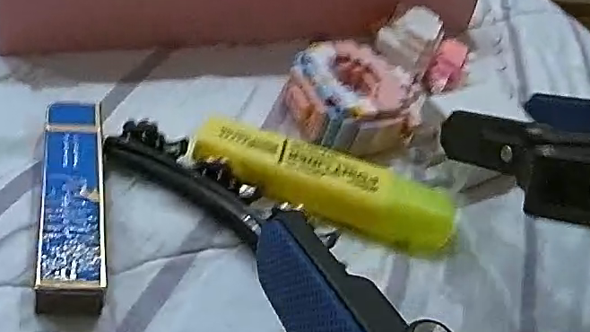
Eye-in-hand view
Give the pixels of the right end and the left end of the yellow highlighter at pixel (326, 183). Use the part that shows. (452, 235) and (197, 129)
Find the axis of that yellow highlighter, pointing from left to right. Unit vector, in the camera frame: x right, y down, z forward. [0.92, 0.38, 0.05]
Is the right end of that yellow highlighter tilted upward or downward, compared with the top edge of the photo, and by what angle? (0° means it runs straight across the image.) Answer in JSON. {"direction": "down", "degrees": 23}
